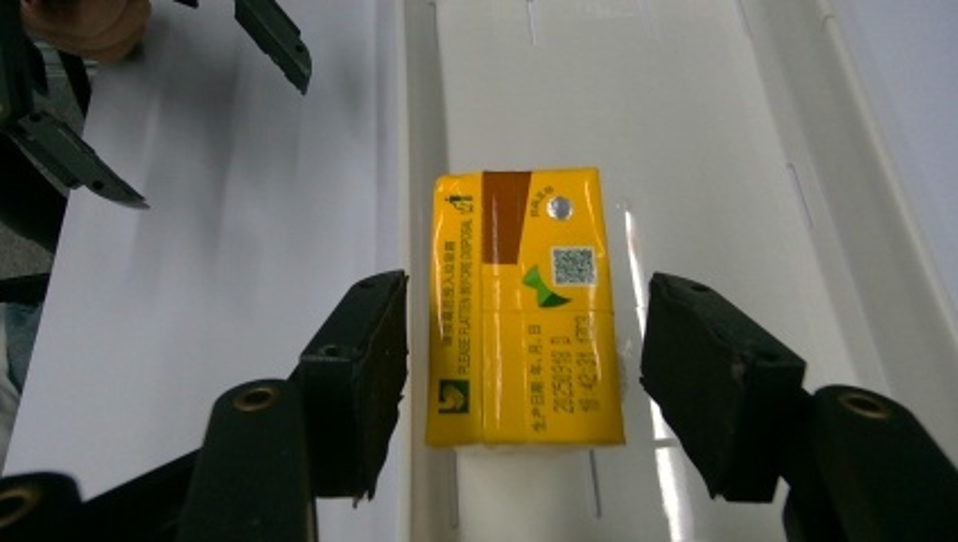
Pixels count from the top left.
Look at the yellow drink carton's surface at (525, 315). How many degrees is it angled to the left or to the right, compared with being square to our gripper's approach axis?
2° left.
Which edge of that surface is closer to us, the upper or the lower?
Lower.
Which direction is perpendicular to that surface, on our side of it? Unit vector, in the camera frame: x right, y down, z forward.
x=-0.02, y=-0.36, z=-0.93
